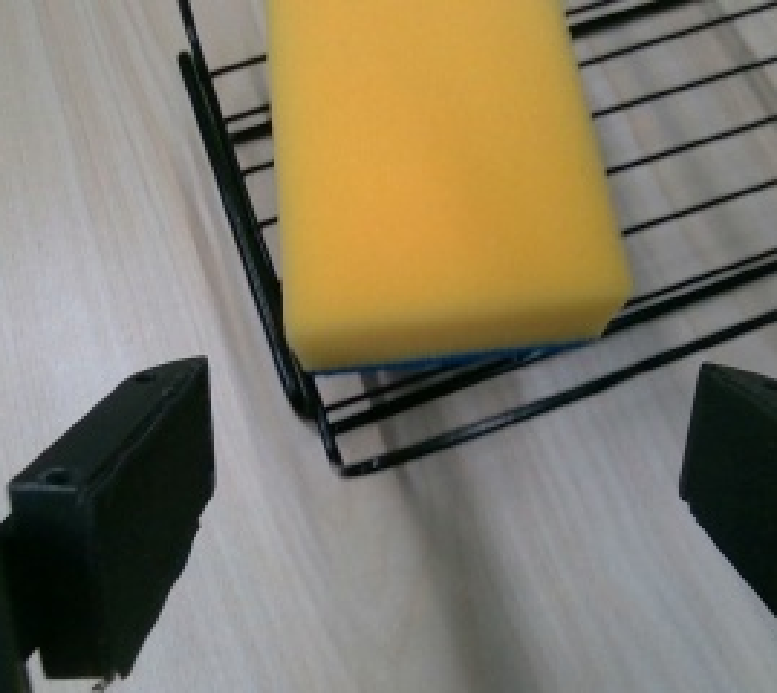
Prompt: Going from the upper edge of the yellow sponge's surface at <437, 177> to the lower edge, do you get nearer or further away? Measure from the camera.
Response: Nearer.

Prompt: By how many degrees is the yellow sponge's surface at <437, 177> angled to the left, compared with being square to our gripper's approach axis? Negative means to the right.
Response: 3

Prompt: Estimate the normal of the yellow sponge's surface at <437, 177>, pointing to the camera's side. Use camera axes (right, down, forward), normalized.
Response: [-0.03, -0.29, -0.96]

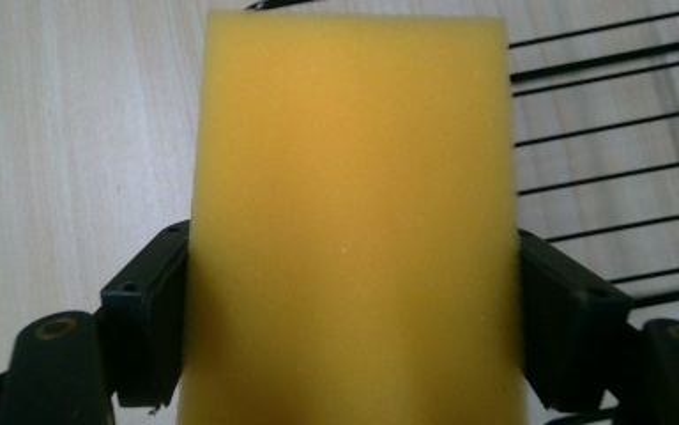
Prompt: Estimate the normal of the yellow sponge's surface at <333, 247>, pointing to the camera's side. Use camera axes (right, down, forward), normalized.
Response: [0.12, -0.03, -0.99]

